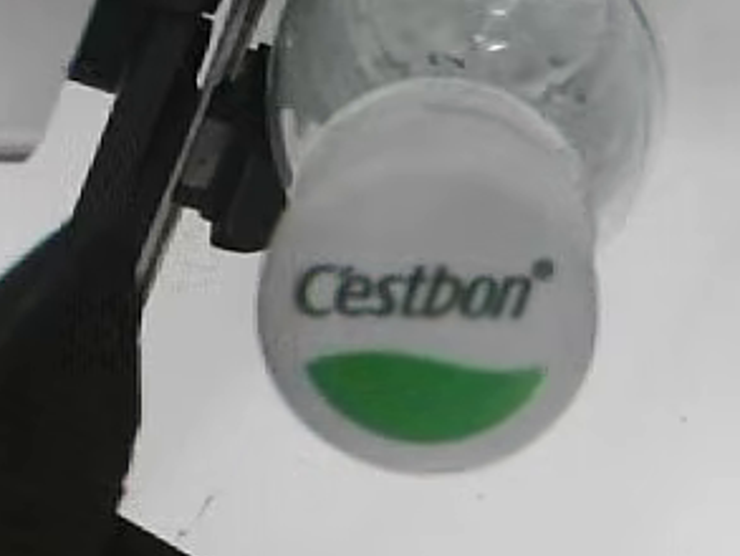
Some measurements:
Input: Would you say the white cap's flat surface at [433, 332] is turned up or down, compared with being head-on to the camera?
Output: down
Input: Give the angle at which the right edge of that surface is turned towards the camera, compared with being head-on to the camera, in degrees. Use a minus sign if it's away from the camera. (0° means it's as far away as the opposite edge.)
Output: 4
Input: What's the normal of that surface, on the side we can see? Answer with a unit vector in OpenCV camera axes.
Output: x=-0.11, y=0.36, z=-0.93
